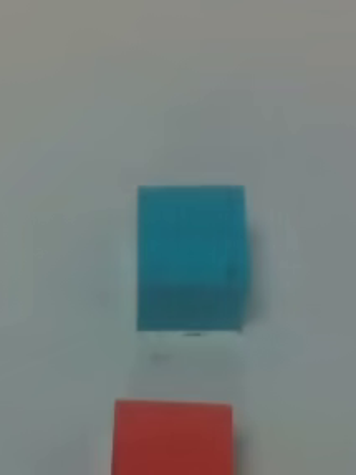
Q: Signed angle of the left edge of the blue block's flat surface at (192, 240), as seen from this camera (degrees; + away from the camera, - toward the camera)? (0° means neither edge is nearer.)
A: -7
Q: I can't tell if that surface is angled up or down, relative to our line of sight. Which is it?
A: Up.
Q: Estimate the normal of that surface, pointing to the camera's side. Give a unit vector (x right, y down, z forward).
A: x=0.09, y=-0.51, z=-0.85
